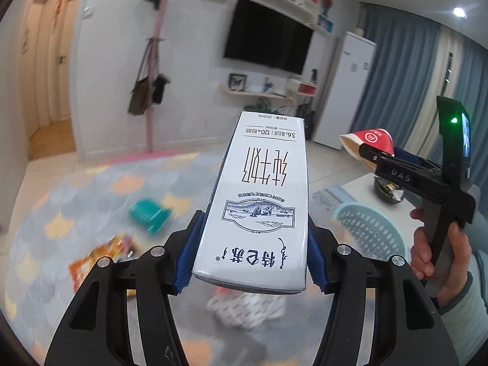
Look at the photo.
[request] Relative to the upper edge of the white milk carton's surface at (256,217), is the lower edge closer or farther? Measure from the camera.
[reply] closer
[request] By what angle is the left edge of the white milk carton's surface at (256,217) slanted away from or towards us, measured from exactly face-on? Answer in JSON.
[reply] {"direction": "none", "degrees": 0}
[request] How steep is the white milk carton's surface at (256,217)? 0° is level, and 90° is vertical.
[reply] 20 deg
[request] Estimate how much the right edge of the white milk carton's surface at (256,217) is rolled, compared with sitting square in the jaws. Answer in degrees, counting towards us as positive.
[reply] 1
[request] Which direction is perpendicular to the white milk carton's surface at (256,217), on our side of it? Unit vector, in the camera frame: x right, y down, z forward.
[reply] (-0.04, -0.59, -0.81)
